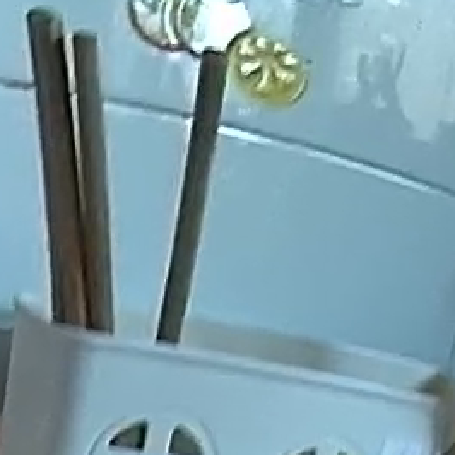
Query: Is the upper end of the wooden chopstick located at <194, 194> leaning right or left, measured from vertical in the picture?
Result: right
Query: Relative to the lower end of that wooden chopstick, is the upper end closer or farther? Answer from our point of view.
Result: closer
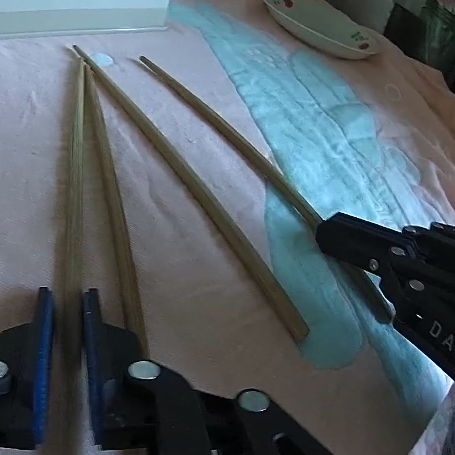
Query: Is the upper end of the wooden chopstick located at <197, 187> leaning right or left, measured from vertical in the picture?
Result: left
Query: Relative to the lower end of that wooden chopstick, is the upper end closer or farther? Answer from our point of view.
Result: farther
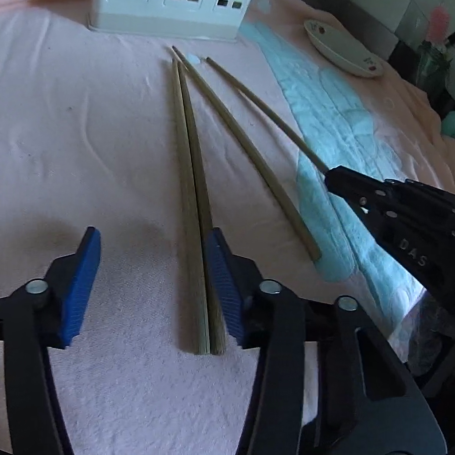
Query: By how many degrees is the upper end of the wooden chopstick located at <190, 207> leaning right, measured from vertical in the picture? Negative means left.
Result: -6
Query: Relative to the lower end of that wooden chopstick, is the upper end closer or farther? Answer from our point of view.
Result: farther
